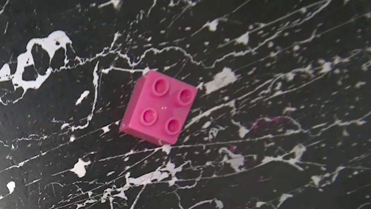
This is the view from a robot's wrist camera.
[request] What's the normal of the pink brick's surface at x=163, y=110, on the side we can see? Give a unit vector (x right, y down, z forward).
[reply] x=0.35, y=-0.06, z=-0.94
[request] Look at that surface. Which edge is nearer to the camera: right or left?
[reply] left
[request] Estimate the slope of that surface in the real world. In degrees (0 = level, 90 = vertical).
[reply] 9°
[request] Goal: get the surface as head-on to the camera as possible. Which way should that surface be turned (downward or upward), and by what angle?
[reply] turn it down by 3°
